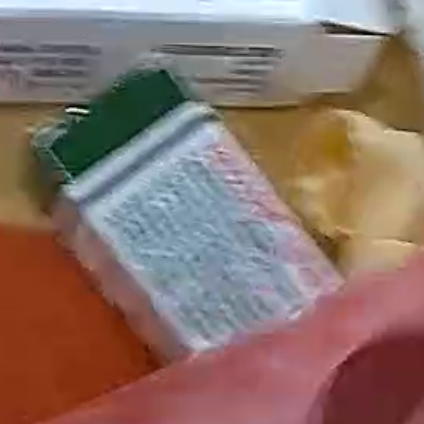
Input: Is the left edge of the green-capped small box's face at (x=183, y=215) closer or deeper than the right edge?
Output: closer
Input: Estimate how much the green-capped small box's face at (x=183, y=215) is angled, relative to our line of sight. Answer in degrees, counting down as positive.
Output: -17
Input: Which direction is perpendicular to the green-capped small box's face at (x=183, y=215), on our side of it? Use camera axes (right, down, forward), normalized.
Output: x=0.26, y=-0.28, z=-0.92
